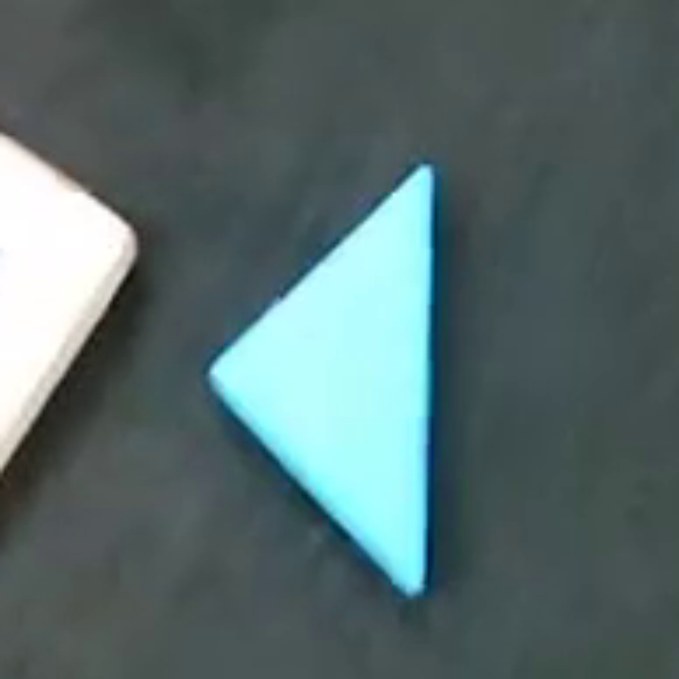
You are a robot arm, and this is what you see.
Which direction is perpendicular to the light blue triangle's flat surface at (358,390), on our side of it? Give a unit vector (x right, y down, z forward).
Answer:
(0.08, -0.19, -0.98)
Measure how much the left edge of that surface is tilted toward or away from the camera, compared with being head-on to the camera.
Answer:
5 degrees toward the camera.
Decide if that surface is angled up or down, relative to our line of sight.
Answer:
Up.
